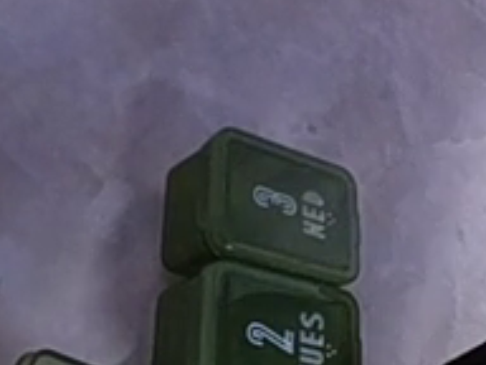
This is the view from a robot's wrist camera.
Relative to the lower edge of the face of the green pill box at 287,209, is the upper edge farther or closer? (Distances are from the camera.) farther
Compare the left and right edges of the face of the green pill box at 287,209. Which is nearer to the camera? the left edge
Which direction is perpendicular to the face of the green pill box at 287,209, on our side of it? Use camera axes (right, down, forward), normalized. (0.59, -0.33, -0.74)
